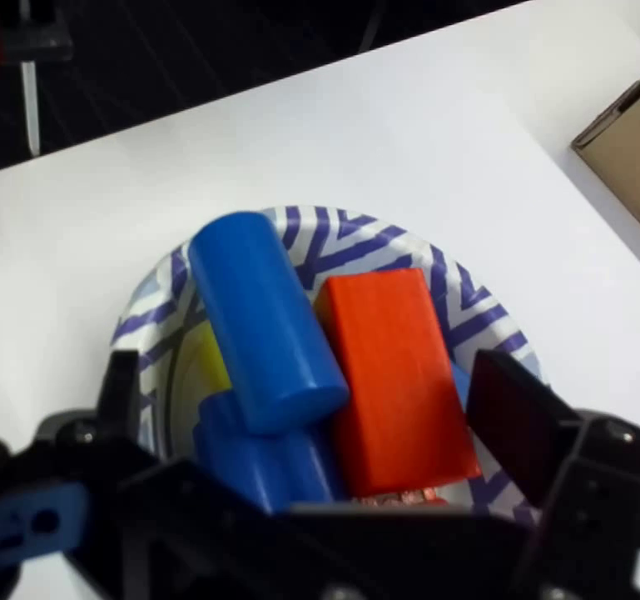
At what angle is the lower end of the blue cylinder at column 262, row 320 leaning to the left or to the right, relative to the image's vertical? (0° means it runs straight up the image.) To the right by 21°
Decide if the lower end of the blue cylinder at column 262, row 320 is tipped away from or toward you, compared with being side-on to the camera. Toward me
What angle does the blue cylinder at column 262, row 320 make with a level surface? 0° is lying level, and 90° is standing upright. 8°
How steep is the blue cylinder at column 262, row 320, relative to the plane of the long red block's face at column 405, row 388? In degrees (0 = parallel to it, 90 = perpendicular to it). 5°
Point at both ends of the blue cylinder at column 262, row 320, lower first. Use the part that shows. column 302, row 426 and column 223, row 216
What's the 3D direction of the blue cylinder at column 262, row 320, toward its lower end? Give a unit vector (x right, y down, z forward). (0.36, 0.82, -0.44)
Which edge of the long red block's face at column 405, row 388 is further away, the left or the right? The right edge
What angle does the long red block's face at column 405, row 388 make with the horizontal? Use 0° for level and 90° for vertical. 9°
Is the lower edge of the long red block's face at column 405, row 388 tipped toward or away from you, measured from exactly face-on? Toward me
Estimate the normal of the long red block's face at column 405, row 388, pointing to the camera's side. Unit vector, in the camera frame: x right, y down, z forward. (0.22, -0.46, -0.86)
